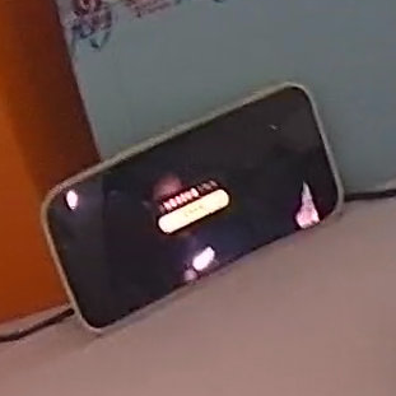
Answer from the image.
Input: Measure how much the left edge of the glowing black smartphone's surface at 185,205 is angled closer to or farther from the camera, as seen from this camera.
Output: closer by 2°
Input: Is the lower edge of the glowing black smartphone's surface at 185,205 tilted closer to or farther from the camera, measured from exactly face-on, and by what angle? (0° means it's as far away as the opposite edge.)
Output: farther by 4°
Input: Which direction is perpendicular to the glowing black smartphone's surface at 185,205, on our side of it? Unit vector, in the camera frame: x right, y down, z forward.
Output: [0.05, 0.06, -1.00]
